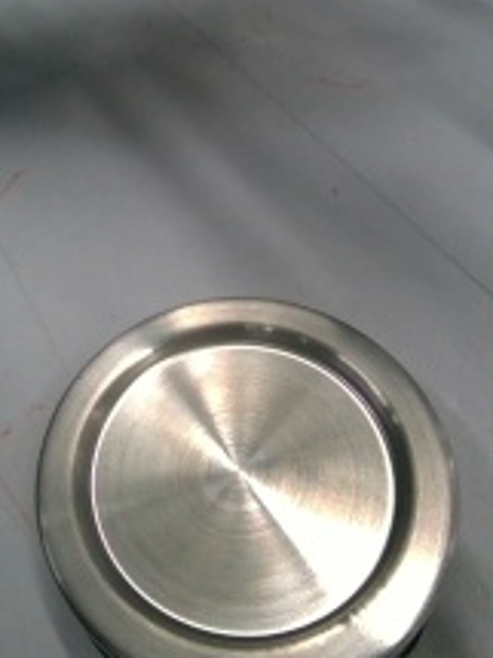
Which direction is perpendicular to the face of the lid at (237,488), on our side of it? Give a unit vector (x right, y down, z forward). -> [-0.02, -0.53, -0.84]
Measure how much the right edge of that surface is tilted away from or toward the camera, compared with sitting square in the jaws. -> 8° toward
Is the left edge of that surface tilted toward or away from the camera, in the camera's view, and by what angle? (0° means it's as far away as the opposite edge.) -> 1° away
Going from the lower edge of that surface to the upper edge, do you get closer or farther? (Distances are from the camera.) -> Farther
